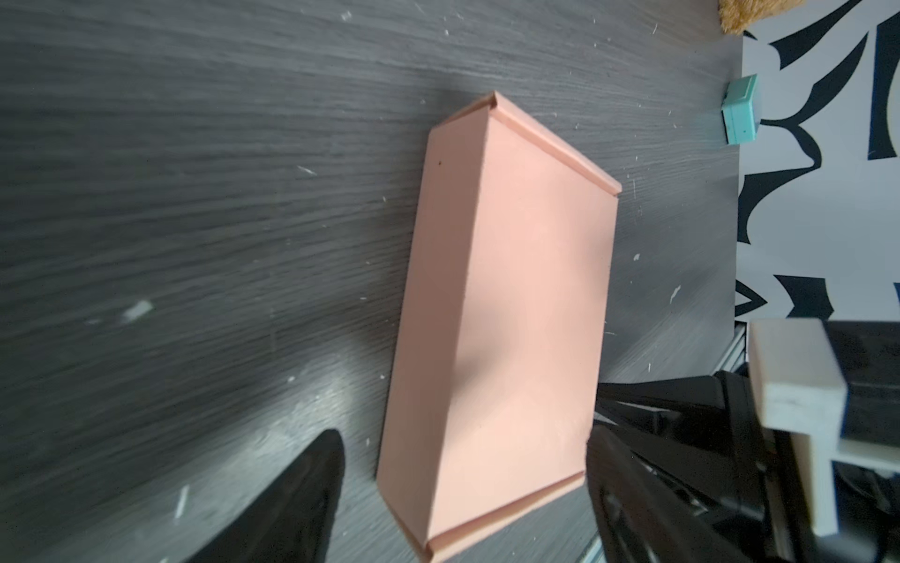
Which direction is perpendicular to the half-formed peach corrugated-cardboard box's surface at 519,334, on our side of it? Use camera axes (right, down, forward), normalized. x=0.59, y=0.09, z=-0.80
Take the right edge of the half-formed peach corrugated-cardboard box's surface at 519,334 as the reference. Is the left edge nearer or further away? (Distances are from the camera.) nearer
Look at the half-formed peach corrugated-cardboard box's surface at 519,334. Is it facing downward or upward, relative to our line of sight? down
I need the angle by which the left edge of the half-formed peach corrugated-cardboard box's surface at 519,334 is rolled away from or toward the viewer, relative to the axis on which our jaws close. 37° toward
